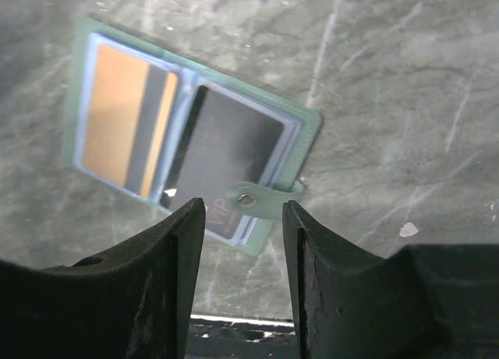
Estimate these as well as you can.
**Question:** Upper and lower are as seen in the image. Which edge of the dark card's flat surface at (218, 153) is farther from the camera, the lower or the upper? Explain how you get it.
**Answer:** Normal (right, down, forward): (-0.27, 0.33, -0.91)
Result: lower

